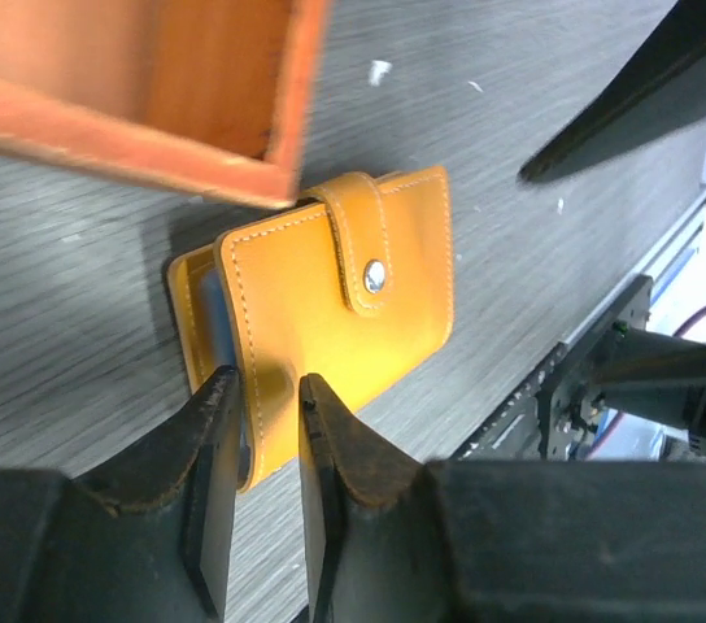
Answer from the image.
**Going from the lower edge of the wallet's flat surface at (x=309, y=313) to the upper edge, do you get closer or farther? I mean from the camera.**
Closer.

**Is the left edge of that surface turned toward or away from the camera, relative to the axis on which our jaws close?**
Toward.

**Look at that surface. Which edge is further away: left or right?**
Right.

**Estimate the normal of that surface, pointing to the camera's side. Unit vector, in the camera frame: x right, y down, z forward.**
[0.77, 0.18, -0.61]

